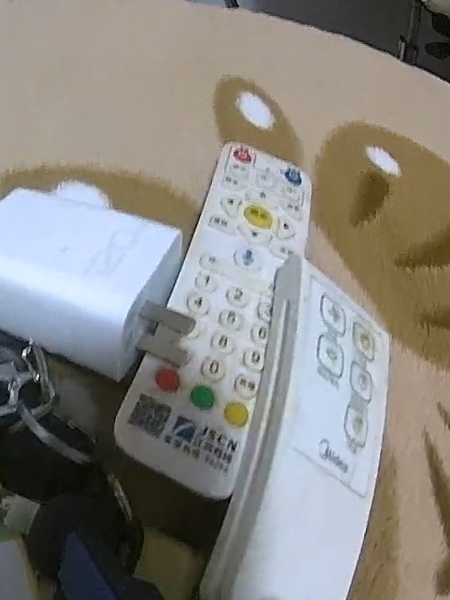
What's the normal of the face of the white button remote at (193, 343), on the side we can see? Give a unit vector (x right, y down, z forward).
(0.25, -0.56, -0.79)
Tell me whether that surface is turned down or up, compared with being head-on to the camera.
up
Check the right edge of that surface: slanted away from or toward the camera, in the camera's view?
away from the camera
